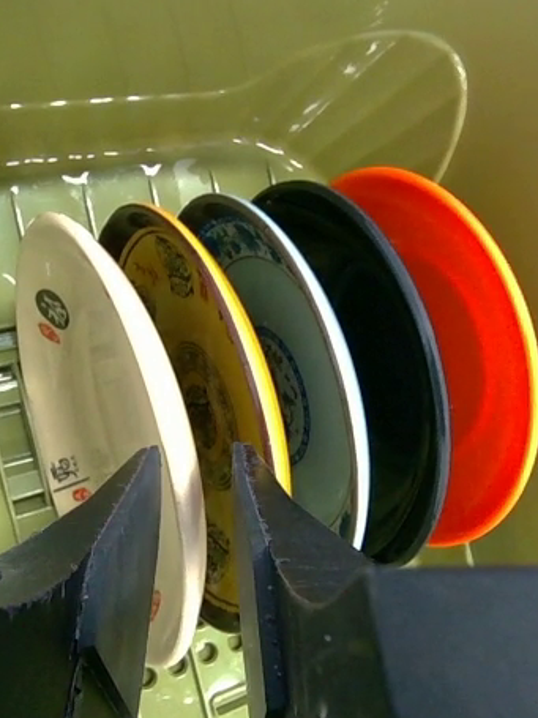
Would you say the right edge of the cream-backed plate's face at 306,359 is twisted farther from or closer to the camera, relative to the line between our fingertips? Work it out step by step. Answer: Normal (right, down, forward): (-0.88, 0.22, -0.42)
Line between the fingertips: (1.00, -0.01, 0.07)
Result: Closer.
